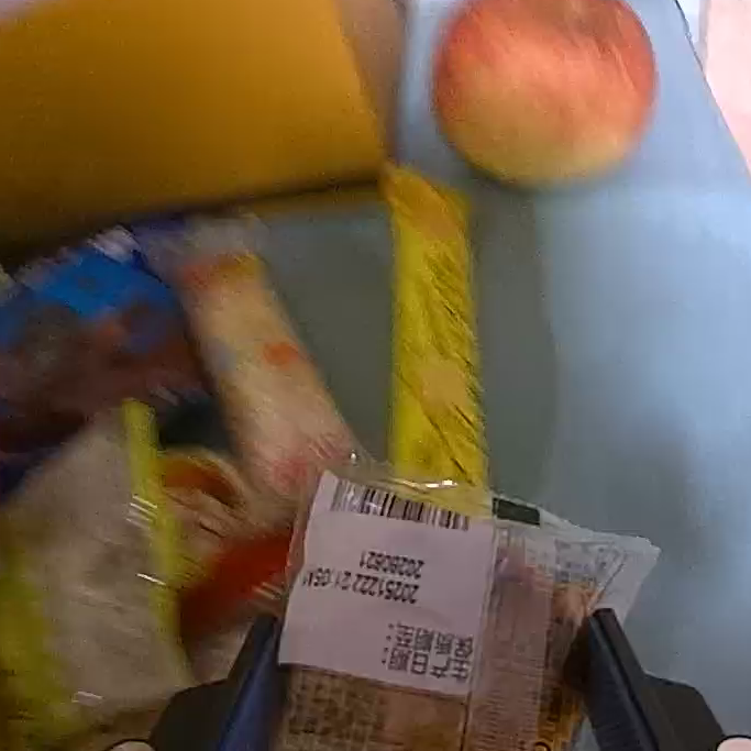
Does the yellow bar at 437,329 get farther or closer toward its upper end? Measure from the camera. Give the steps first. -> Ends: upper 430,164; lower 445,495
Axis, lower to upper (right, down, forward): [0.01, -0.83, 0.55]
Result: Farther.
